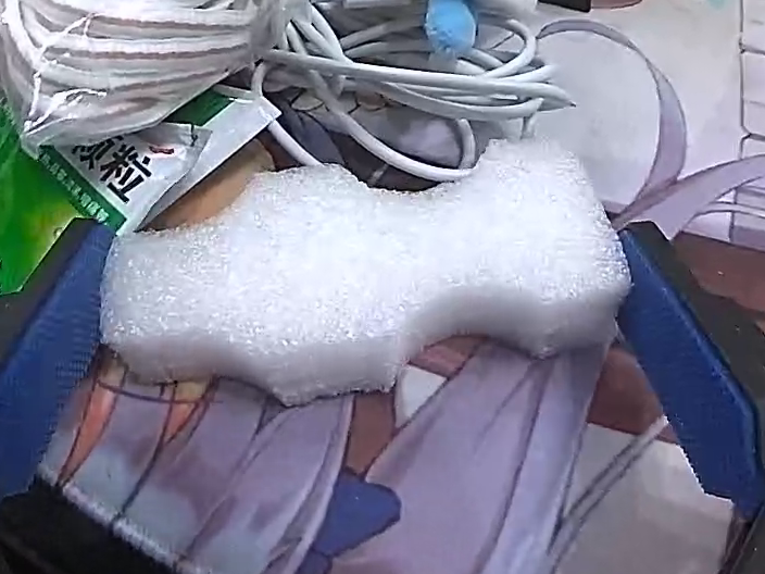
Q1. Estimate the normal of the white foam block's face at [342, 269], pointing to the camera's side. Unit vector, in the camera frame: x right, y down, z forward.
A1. (-0.02, -0.48, -0.88)

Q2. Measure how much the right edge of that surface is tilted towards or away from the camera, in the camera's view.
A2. 4° towards

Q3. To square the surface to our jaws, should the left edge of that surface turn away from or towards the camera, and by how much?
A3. turn it 3° towards the camera

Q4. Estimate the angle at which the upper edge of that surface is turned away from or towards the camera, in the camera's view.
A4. 31° away

